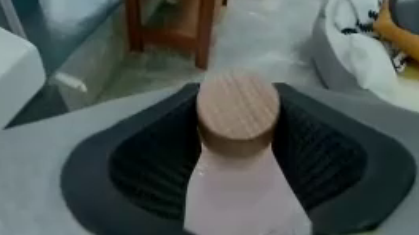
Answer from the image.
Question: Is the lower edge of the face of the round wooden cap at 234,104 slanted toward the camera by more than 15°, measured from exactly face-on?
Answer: yes

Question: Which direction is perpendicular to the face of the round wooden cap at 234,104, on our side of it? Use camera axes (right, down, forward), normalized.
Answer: (-0.01, -0.40, -0.91)

